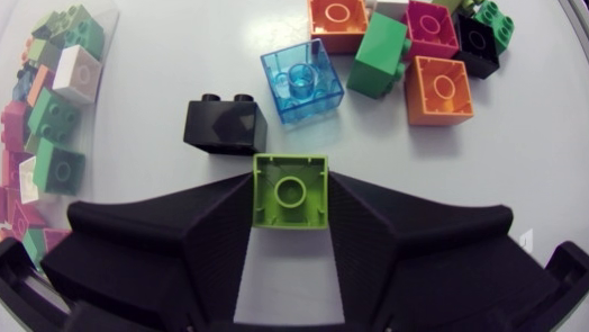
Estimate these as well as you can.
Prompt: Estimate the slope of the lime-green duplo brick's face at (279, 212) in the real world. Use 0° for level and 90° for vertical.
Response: 9°

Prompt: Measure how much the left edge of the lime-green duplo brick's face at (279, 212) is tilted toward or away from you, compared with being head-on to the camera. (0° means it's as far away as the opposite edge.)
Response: 4° away from me

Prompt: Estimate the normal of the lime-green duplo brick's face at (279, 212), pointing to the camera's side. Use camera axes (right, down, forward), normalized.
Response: [-0.02, 0.05, -1.00]

